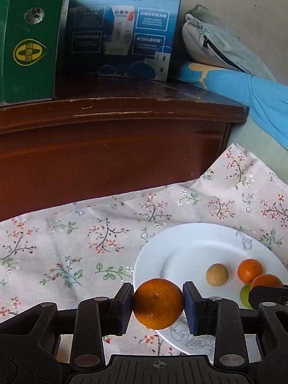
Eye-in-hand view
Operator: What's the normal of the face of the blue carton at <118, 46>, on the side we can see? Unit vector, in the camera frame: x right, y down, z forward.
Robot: x=-0.02, y=0.53, z=-0.85
